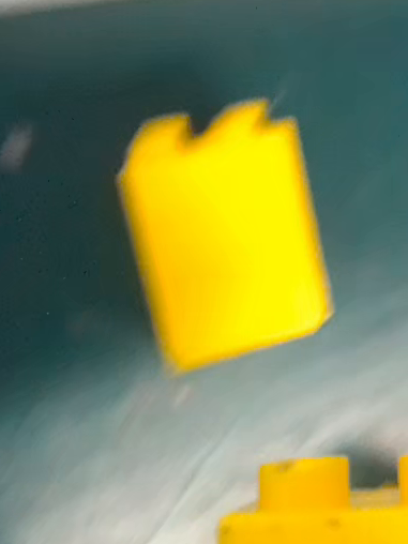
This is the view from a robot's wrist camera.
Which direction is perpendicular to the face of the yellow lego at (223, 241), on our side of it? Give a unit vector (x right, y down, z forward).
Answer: (0.11, 0.13, -0.99)
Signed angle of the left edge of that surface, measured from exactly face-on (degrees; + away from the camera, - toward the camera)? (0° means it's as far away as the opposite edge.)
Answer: -8
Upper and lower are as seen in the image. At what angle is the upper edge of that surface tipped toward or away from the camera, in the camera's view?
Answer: 5 degrees toward
